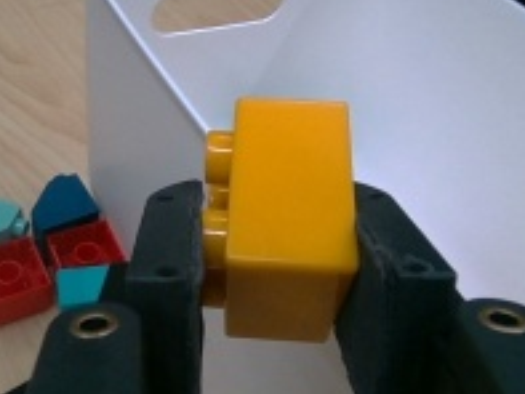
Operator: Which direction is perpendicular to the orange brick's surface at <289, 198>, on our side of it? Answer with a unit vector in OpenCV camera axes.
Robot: (0.06, -0.58, -0.81)
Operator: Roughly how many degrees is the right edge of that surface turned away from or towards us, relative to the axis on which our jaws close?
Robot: 1° towards us
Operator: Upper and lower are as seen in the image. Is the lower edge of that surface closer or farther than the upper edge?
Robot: closer
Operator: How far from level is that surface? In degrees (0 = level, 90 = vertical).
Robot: 12°
